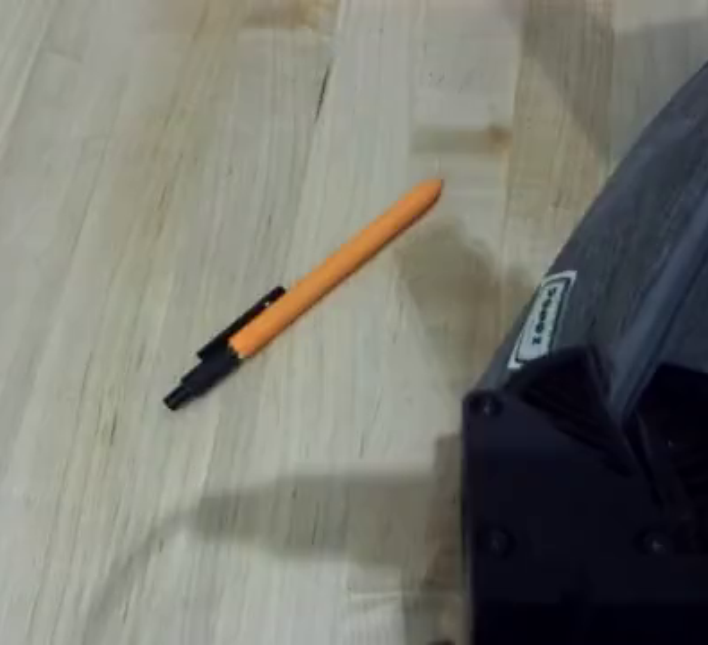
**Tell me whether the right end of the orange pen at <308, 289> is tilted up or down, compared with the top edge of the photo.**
Up.

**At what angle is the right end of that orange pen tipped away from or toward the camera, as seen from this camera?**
6 degrees away.

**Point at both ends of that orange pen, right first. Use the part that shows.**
<443, 183> and <164, 402>

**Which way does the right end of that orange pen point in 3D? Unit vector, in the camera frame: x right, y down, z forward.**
(0.77, -0.63, 0.12)

